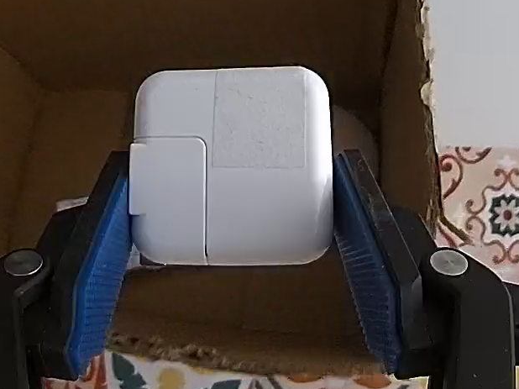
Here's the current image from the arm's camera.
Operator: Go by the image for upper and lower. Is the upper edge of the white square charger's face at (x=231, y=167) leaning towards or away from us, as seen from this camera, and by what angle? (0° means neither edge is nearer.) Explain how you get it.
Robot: Normal (right, down, forward): x=-0.04, y=-0.05, z=-1.00
Result: 6° away from us
